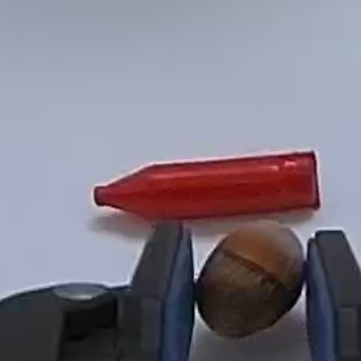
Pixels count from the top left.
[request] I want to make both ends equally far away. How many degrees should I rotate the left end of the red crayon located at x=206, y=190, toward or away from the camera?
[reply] turn it toward the camera by 9°
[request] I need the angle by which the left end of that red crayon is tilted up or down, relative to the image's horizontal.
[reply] down by 5°
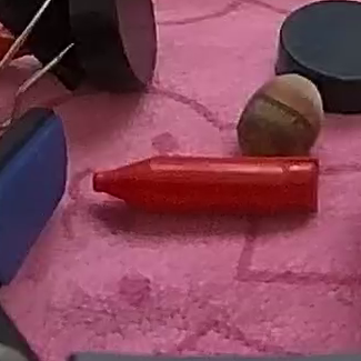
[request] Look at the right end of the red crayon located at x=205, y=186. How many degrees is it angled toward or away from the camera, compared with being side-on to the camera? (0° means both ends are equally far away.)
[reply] away from the camera by 2°
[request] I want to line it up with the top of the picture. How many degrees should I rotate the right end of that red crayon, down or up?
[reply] 0°
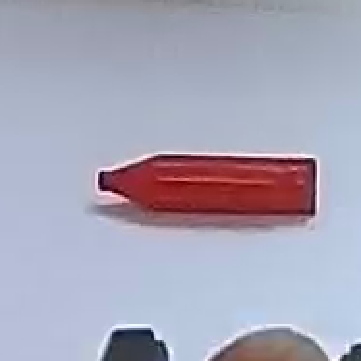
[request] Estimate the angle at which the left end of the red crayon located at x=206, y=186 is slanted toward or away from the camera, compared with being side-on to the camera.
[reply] away from the camera by 5°
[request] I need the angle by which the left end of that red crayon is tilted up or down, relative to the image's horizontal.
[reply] up by 1°
